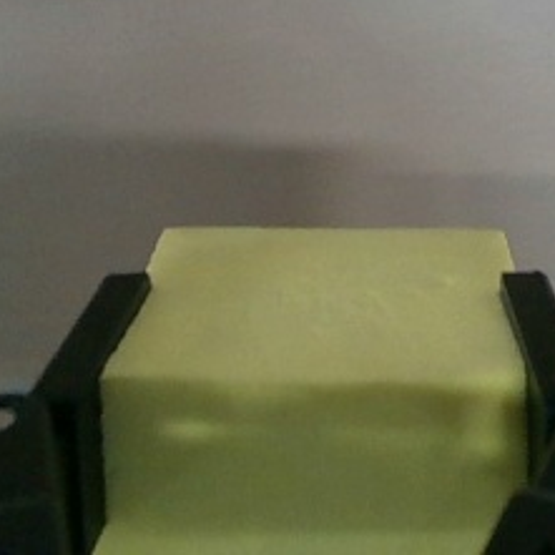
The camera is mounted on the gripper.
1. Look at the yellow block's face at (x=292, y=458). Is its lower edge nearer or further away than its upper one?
further away
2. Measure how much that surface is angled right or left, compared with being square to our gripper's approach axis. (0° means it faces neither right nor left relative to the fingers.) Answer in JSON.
{"direction": "right", "degrees": 3}
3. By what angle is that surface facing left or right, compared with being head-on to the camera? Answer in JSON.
{"direction": "left", "degrees": 2}
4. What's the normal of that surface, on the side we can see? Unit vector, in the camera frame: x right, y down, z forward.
(-0.06, 0.40, -0.92)
